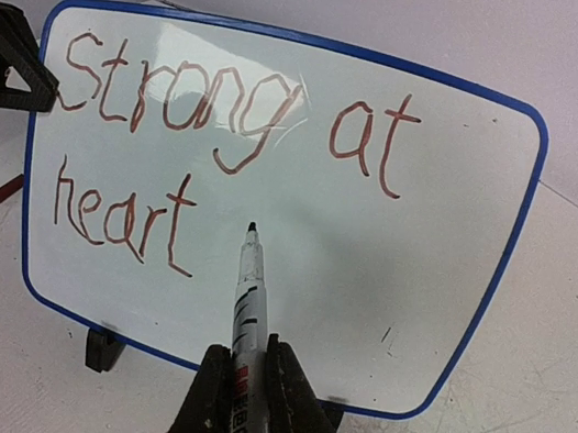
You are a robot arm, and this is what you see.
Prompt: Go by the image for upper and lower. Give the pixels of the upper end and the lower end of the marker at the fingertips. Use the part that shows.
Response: 252,222 and 247,432

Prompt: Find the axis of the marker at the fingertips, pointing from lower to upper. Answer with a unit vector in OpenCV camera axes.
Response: [-0.07, -0.52, 0.85]

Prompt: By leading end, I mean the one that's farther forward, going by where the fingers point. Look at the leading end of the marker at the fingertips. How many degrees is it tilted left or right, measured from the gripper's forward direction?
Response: Right by 2 degrees.

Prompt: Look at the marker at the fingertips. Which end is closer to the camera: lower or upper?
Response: The lower end.

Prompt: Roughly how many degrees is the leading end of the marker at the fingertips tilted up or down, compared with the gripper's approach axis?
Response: Down by 2 degrees.

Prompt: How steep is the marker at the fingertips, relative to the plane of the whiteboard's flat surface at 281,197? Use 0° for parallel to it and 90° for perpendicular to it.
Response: 73 degrees.

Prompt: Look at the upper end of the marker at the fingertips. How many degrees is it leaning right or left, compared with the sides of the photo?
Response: Right by 1 degree.

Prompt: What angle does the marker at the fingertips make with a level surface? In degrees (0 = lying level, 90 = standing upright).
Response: 19 degrees.

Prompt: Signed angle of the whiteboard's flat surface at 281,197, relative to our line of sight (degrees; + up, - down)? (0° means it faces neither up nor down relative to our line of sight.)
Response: -14

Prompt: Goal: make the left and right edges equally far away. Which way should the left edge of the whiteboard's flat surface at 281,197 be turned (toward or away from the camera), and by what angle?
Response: Turn it toward the camera by 7 degrees.

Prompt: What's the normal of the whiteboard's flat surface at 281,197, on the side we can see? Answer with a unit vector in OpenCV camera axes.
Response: [-0.10, 0.29, -0.95]

